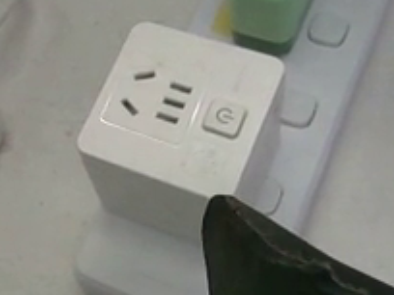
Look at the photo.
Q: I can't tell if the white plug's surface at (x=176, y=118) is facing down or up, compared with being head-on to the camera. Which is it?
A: Up.
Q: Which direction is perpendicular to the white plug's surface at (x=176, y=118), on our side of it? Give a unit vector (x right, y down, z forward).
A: x=-0.05, y=-0.41, z=-0.91
